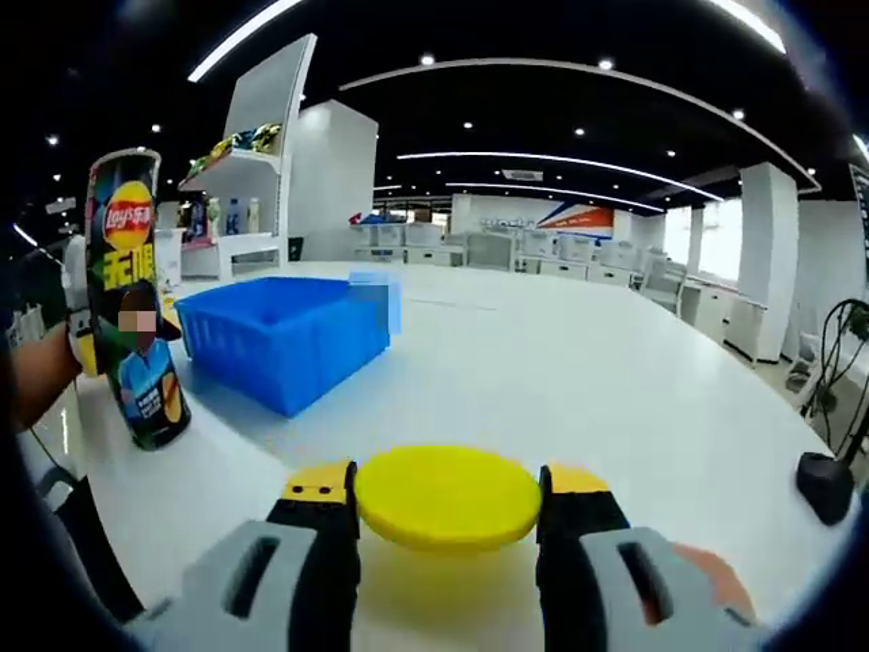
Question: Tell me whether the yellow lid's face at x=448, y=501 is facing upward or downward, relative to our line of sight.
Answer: up

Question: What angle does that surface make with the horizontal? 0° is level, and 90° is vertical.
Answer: 10°

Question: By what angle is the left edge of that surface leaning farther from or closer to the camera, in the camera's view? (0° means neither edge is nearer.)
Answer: 5° closer

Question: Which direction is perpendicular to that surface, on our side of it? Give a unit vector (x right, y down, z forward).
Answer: (0.06, -0.99, -0.15)

